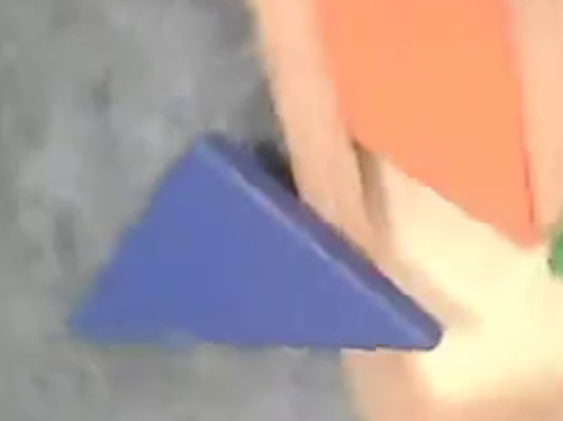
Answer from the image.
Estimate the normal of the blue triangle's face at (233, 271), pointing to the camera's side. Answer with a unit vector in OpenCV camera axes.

[-0.38, 0.42, -0.82]

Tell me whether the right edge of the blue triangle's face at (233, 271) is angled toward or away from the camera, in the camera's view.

toward the camera

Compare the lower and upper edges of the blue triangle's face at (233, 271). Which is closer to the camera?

the upper edge

